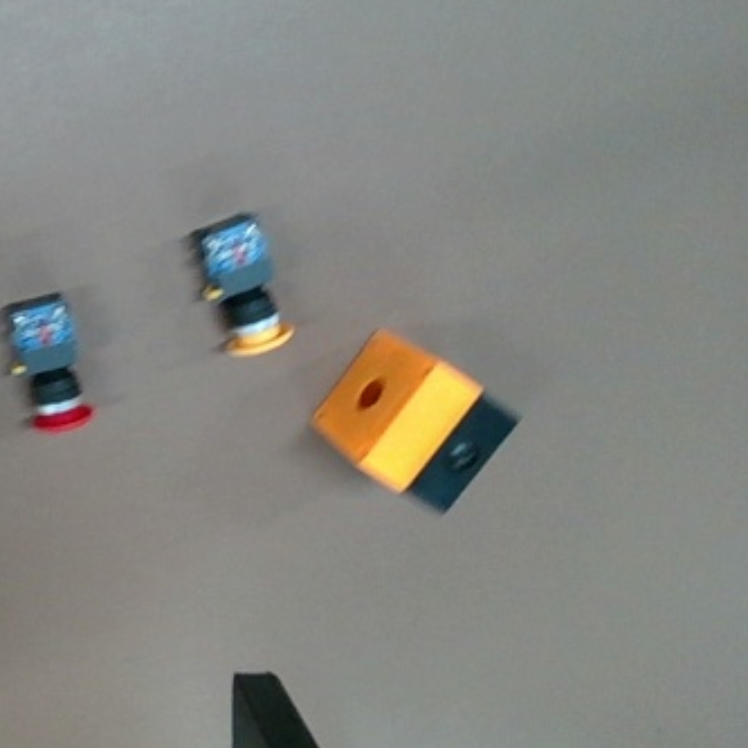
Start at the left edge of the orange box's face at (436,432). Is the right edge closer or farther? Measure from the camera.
farther
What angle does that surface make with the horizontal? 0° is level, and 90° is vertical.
1°
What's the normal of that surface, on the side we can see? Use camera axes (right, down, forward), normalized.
x=0.41, y=0.28, z=-0.87
